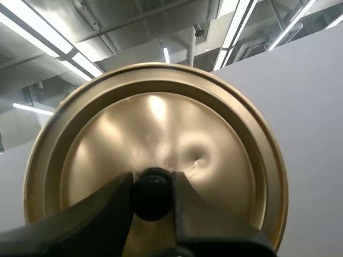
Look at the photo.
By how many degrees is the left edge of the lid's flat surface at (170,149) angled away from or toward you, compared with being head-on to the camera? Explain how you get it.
Normal (right, down, forward): x=-0.02, y=-0.11, z=-0.99
Result: 1° away
